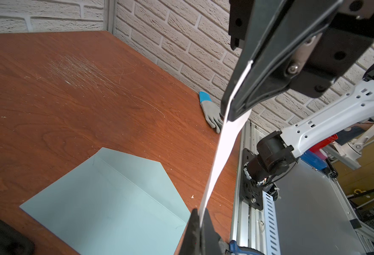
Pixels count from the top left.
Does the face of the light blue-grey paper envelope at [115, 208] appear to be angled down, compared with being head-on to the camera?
no
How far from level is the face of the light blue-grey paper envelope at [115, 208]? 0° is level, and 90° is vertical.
0 degrees
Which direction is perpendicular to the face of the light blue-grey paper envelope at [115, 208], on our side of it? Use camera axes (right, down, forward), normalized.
[0.39, -0.67, -0.63]
